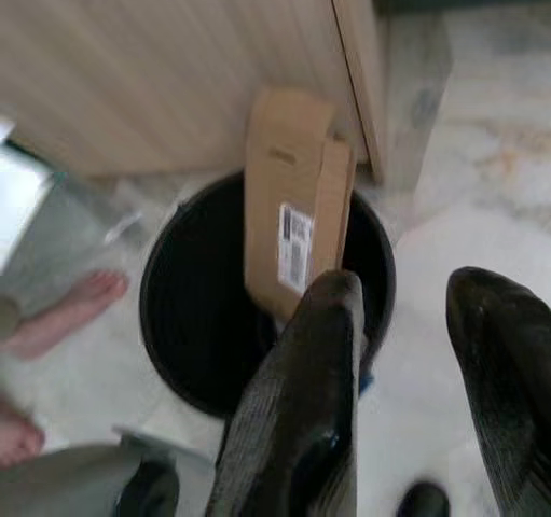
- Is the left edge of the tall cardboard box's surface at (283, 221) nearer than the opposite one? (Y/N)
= N
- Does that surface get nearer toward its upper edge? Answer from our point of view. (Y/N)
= Y
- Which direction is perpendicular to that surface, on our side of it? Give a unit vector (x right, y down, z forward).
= [-0.75, 0.35, -0.56]
